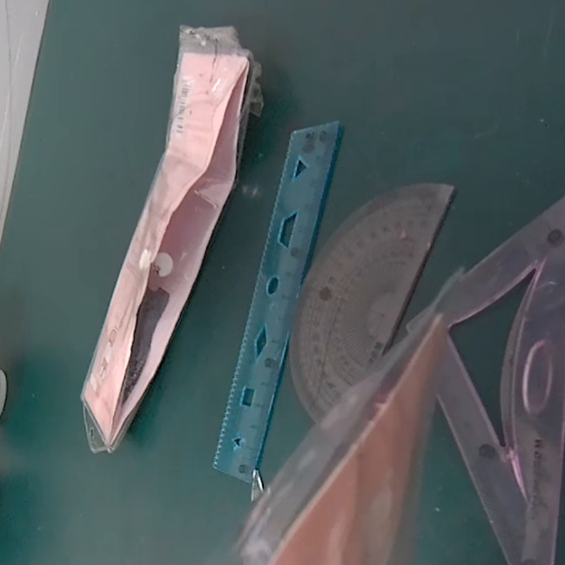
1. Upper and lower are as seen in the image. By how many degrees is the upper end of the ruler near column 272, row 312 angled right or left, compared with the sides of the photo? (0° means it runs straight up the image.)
13° right
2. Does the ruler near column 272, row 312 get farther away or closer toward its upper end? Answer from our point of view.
farther away
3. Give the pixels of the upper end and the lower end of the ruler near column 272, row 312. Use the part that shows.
column 319, row 118 and column 233, row 478
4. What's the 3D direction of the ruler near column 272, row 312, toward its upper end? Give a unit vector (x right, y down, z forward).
[0.23, -0.94, 0.24]
